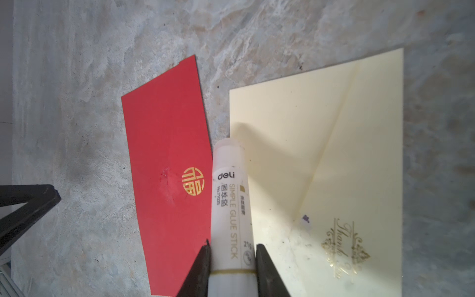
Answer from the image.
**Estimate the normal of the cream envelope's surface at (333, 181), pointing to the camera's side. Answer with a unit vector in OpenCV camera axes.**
(-0.39, -0.05, -0.92)

